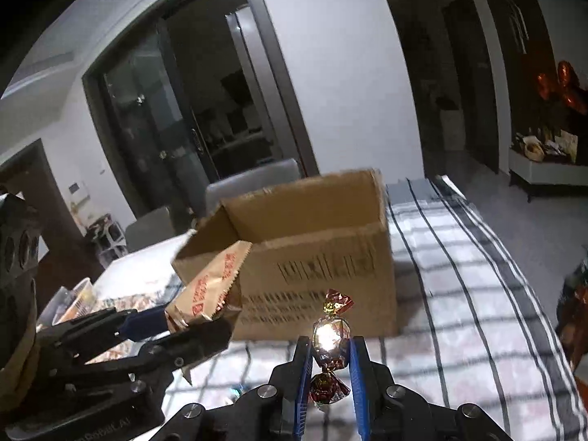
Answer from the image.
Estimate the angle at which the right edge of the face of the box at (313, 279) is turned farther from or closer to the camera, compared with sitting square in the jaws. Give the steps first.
Normal (right, down, forward): [-0.23, 0.52, -0.82]
Line between the fingertips: [0.99, -0.01, -0.14]
Result: 7 deg closer
